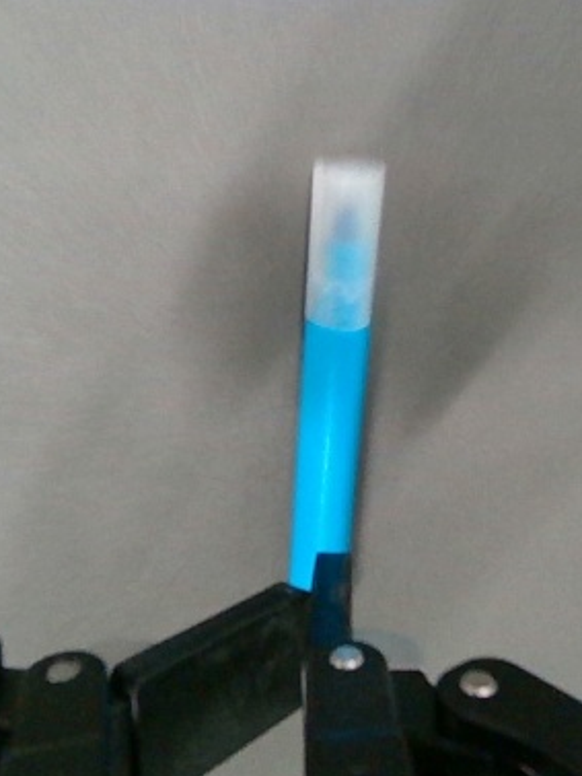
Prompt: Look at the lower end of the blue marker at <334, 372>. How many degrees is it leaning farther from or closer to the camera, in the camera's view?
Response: 20 degrees farther from the camera

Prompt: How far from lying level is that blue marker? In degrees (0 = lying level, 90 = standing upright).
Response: 8 degrees

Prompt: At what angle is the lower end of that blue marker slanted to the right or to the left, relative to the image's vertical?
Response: 4 degrees to the left

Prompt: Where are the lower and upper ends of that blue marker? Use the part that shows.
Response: <318, 590> and <350, 159>

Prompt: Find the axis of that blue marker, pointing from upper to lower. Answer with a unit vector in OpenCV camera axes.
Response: x=-0.05, y=0.94, z=0.34

